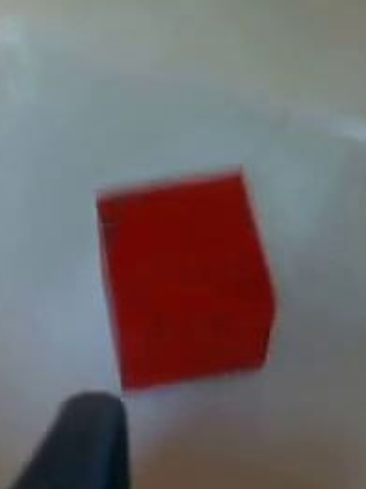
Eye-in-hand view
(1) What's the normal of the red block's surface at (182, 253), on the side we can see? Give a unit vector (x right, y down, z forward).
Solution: (0.02, -0.39, -0.92)
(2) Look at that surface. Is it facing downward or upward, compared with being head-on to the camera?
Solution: up
